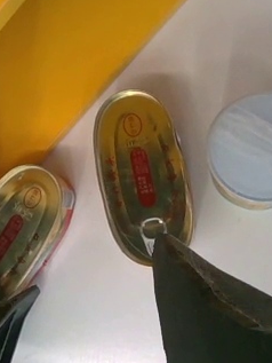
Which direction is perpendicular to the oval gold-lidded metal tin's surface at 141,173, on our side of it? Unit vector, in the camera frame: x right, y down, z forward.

(-0.18, -0.13, -0.98)

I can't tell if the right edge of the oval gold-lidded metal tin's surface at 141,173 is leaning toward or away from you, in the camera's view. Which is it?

toward

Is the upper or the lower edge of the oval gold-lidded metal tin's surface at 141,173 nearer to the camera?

lower

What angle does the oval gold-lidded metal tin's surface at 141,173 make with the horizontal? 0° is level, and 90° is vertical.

0°

